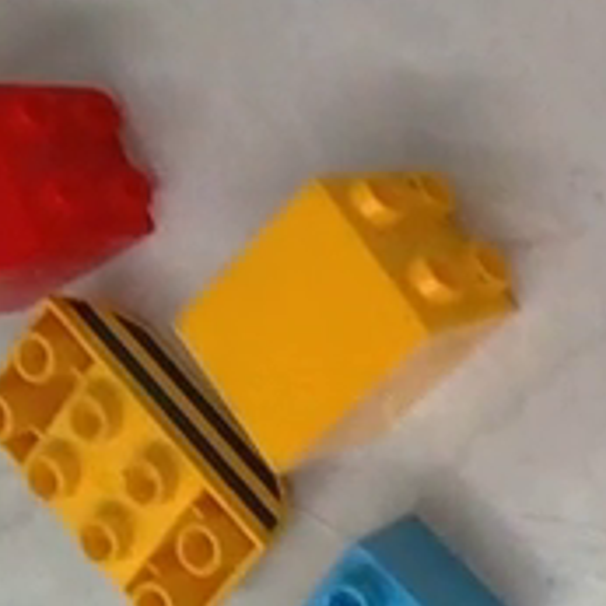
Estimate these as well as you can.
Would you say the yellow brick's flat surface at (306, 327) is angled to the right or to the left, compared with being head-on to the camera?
to the left
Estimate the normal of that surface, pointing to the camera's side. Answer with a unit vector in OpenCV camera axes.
x=-0.56, y=0.11, z=-0.82
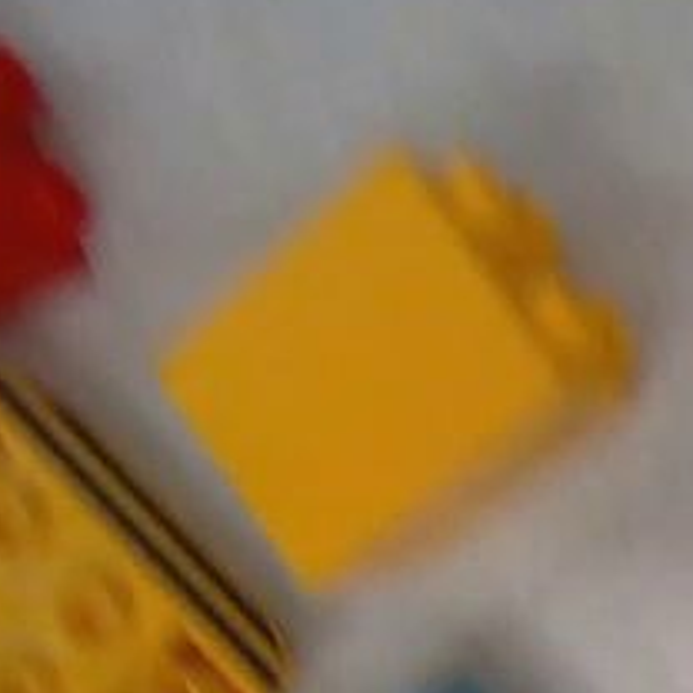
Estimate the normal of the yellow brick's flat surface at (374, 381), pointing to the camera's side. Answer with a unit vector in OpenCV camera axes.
x=-0.43, y=-0.07, z=-0.90
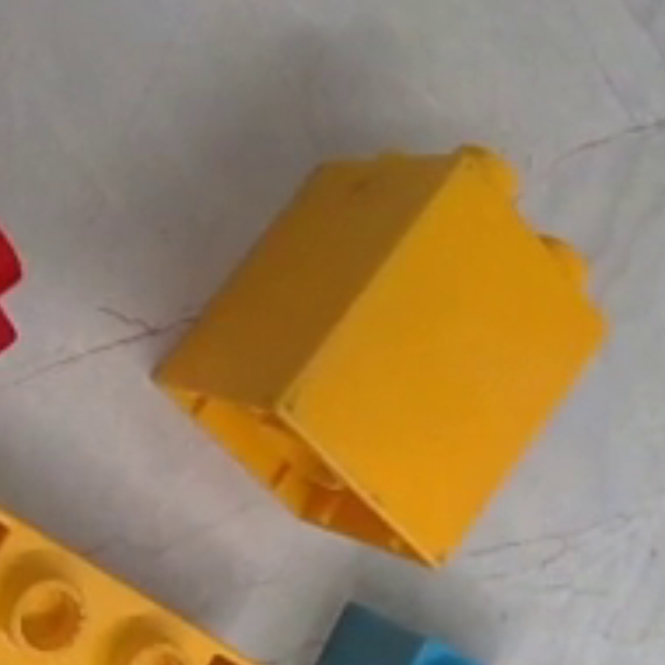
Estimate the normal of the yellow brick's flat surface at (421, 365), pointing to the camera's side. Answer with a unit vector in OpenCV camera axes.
x=0.54, y=0.07, z=-0.84
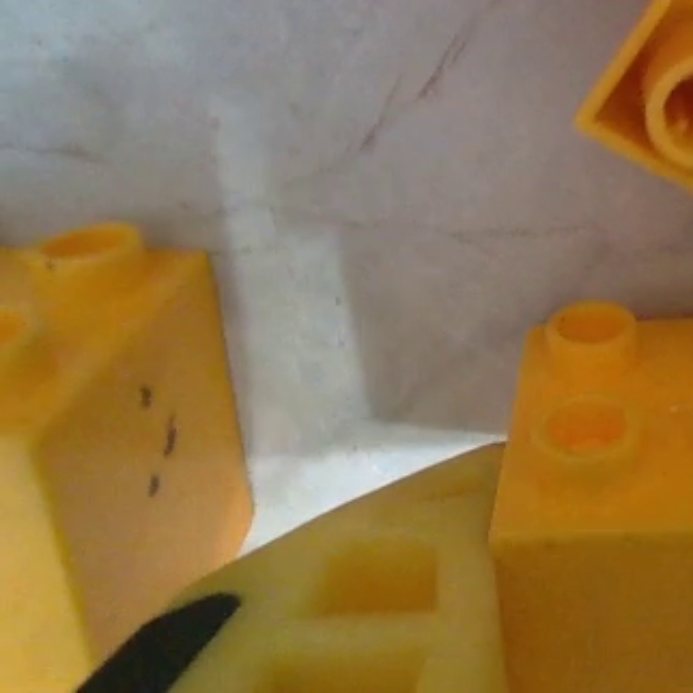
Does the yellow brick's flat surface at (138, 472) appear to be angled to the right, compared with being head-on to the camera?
yes
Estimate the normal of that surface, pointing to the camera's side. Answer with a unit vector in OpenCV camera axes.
x=0.96, y=0.03, z=-0.26
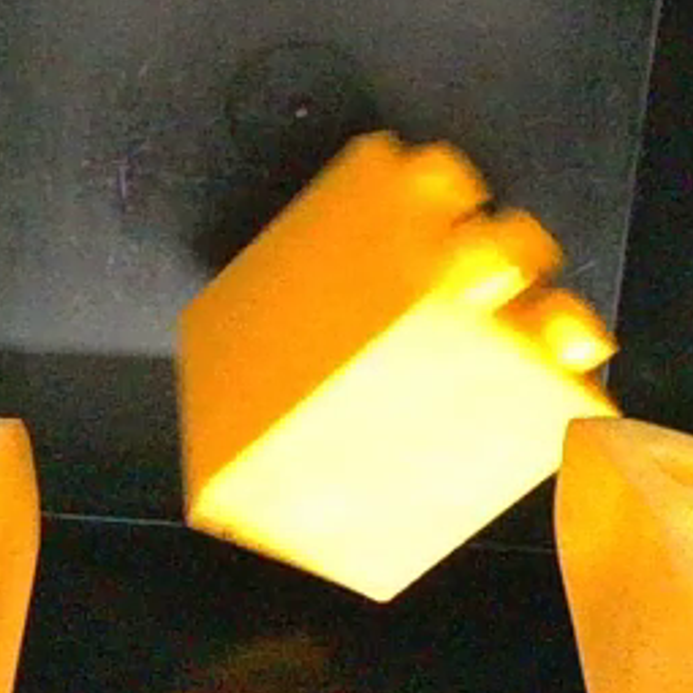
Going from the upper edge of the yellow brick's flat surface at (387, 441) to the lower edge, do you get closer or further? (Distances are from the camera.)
further
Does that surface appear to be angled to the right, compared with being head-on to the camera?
yes
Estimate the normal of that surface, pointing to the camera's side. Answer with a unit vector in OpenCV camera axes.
x=0.13, y=0.59, z=-0.79
